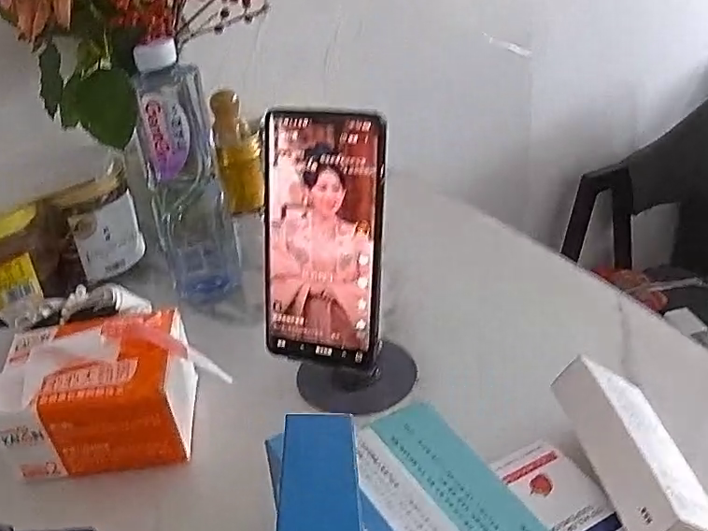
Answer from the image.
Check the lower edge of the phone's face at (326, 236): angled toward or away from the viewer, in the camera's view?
Away.
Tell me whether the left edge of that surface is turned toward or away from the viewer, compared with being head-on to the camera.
Away.
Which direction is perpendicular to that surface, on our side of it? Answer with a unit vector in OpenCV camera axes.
(-0.33, 0.24, -0.91)
